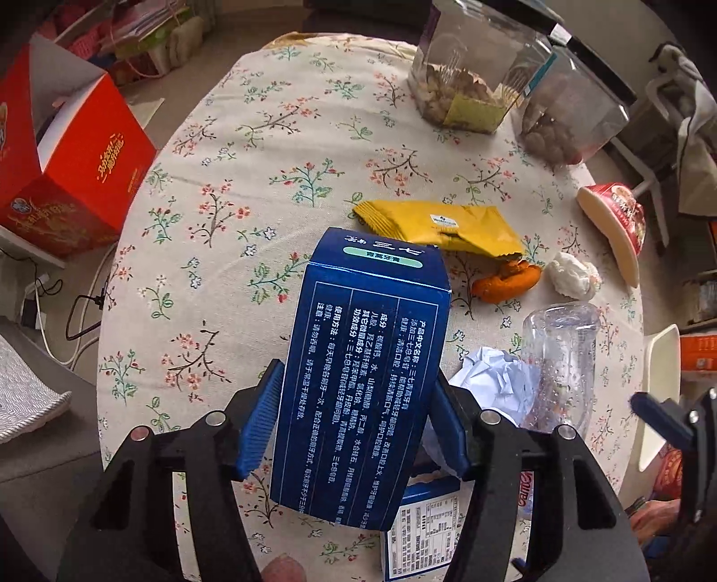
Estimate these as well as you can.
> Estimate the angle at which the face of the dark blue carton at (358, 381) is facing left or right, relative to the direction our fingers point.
Left by 2 deg.
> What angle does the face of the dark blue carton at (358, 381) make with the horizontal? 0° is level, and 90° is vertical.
10 deg.
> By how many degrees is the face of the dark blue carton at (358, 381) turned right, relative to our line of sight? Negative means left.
0
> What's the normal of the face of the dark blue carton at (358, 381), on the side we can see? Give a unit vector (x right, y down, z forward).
(-0.01, -0.10, -1.00)
